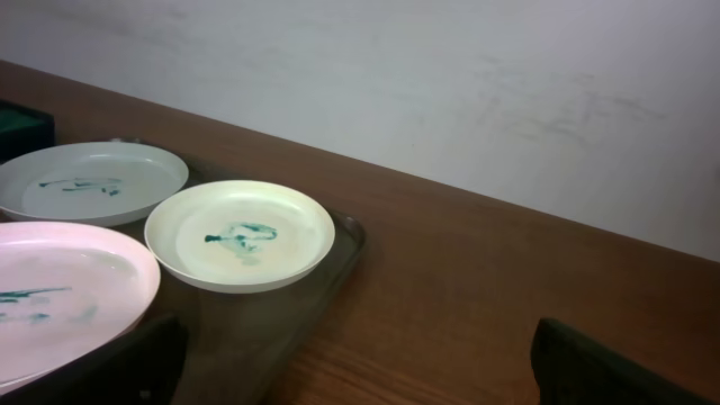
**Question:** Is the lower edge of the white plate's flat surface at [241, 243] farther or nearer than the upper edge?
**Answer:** nearer

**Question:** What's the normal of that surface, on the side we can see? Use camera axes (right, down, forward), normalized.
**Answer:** x=0.19, y=-0.84, z=-0.51

